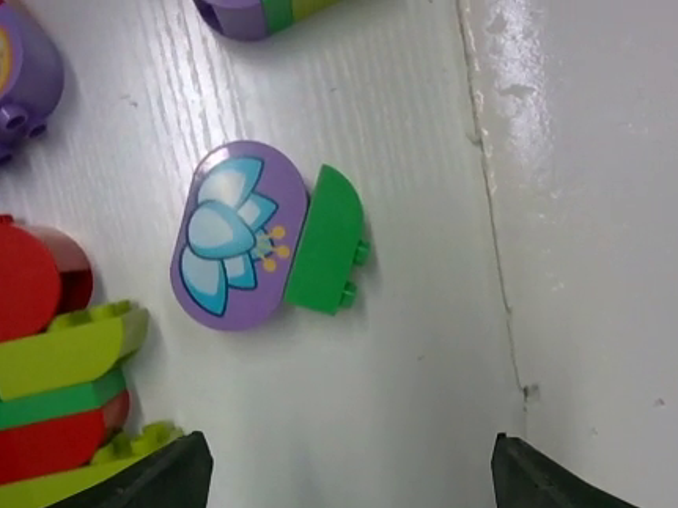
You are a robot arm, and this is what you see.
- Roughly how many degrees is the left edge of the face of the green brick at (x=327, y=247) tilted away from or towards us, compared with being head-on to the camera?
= 3° towards
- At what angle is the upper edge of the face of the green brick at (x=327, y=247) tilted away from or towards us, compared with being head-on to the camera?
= 0°
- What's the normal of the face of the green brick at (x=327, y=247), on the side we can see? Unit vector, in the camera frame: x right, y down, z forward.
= x=0.07, y=0.02, z=-1.00
